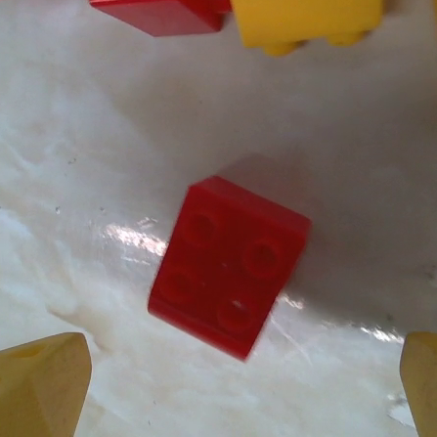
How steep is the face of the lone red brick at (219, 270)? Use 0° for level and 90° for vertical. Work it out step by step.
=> Normal (right, down, forward): [-0.28, 0.20, -0.94]
Up: [-0.28, 0.23, -0.93]
Result: 2°
